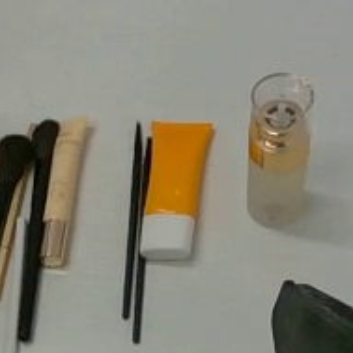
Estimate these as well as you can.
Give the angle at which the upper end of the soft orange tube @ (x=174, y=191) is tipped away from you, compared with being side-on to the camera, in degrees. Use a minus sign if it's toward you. 38
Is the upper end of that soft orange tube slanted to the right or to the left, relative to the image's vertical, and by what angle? To the right by 8°
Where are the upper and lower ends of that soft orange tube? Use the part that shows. (x=184, y=120) and (x=164, y=261)
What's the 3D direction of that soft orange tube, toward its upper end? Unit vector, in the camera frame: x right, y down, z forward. [0.10, -0.77, 0.62]
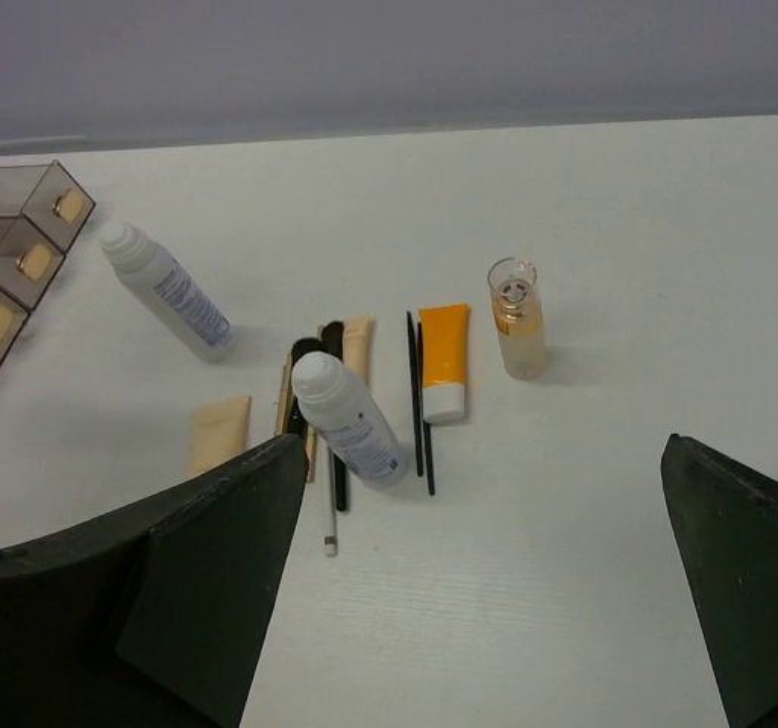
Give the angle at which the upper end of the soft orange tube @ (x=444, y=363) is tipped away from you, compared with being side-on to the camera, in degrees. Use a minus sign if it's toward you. 37
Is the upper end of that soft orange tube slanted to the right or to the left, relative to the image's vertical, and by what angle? 0°
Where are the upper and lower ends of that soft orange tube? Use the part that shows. (x=444, y=303) and (x=445, y=422)
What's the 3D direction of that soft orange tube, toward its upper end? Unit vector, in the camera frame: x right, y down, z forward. [0.05, -0.80, 0.59]
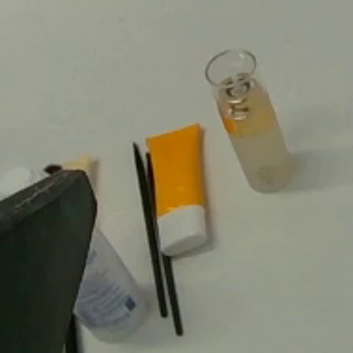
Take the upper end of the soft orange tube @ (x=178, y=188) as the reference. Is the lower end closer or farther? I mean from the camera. Closer
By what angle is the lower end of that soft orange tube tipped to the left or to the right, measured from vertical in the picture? To the right by 5°
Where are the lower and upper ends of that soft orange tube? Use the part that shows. (x=183, y=253) and (x=173, y=125)
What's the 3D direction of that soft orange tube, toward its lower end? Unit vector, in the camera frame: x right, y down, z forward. [0.06, 0.71, -0.70]
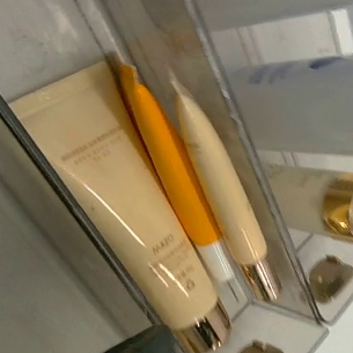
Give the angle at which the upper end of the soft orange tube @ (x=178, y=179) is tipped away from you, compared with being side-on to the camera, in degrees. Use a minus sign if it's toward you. -22
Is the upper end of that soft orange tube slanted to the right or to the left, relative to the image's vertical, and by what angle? To the left by 25°
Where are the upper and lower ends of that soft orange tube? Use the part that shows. (x=123, y=62) and (x=227, y=281)
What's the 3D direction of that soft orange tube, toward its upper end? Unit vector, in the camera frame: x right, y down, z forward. [-0.39, -0.85, -0.35]
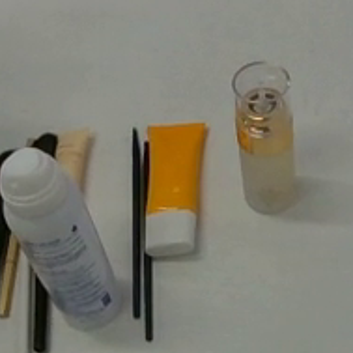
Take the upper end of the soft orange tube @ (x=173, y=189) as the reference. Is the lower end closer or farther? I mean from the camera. Closer
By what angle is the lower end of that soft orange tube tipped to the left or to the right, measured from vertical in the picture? To the left by 3°
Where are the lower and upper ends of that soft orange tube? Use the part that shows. (x=169, y=258) and (x=178, y=121)
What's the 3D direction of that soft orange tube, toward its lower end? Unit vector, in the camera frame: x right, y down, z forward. [-0.04, 0.76, -0.65]
